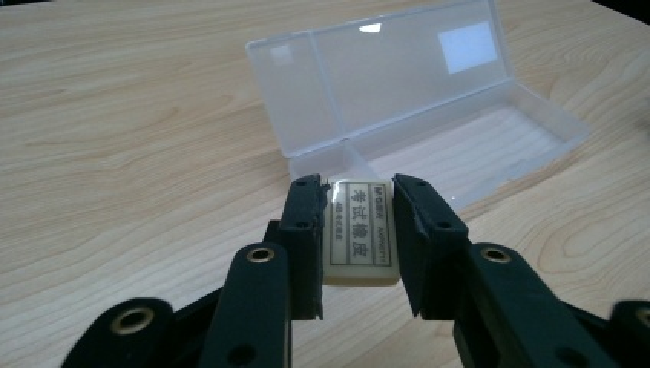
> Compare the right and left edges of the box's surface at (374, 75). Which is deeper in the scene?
Right.
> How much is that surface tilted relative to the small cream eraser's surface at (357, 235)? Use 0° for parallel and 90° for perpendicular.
44°.
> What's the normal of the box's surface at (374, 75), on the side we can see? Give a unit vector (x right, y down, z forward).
x=0.42, y=0.05, z=-0.91
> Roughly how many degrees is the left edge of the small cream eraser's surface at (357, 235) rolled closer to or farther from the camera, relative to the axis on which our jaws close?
Closer by 3°.
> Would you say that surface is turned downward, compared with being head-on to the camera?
No.
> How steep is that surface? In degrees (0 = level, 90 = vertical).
4°.
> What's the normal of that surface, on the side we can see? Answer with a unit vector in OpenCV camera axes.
x=0.05, y=-0.59, z=-0.81
